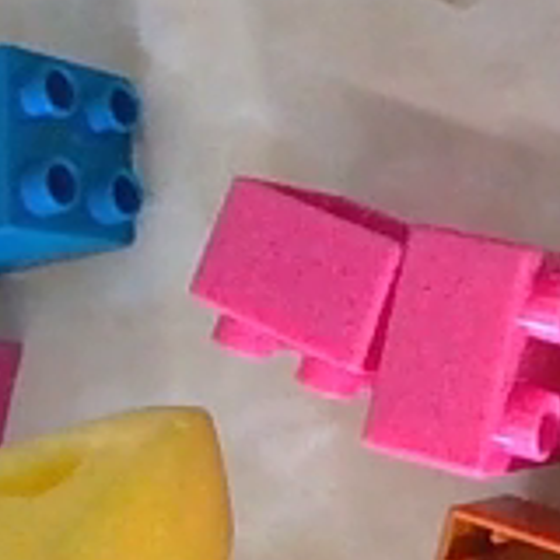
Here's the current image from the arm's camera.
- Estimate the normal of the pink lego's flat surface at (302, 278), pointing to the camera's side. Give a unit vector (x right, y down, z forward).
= x=-0.53, y=-0.07, z=-0.84
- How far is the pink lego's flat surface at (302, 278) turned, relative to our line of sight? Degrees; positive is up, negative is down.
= 5
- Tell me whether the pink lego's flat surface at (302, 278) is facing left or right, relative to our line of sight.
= Left
